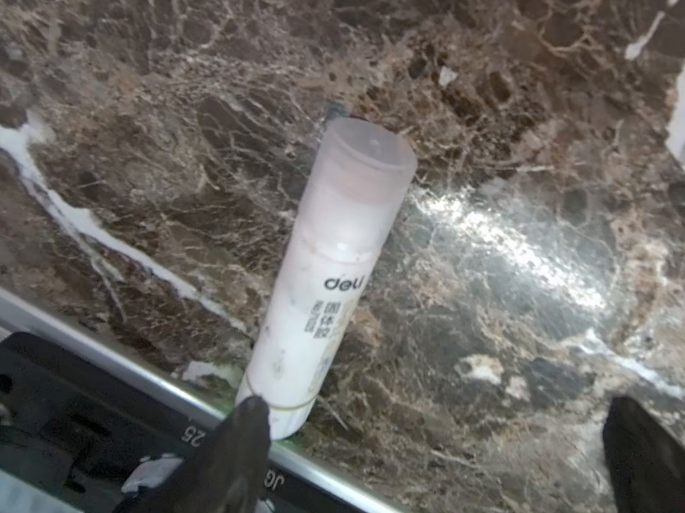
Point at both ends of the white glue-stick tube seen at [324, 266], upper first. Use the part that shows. [374, 124] and [264, 436]
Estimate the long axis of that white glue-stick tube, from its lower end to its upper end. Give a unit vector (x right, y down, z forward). x=0.28, y=-0.76, z=-0.58
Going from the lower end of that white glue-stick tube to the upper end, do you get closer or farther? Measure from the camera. closer
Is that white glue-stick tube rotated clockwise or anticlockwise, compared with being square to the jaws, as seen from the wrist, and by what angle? clockwise by 22°
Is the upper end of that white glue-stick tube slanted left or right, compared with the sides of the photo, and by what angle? right by 19°
